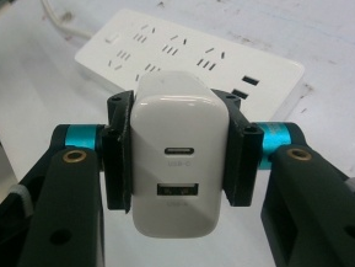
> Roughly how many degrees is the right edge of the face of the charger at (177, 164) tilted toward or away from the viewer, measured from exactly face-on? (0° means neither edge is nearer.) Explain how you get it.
Normal (right, down, forward): x=0.08, y=0.32, z=-0.94
Result: Away by 5 deg
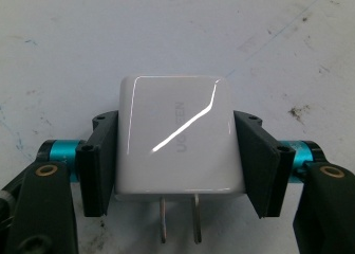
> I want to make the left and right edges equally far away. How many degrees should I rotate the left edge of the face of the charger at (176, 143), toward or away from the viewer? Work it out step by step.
Normal (right, down, forward): x=0.13, y=-0.35, z=-0.93
Result: Turn it away from the viewer by 7 deg
